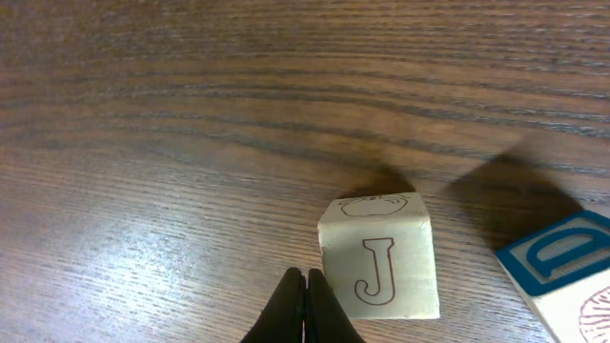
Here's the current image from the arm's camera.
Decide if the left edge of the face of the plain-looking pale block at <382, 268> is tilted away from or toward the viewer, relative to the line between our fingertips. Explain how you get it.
Normal (right, down, forward): [-0.18, 0.08, -0.98]
Line between the fingertips: [1.00, 0.01, 0.00]
Result: away from the viewer

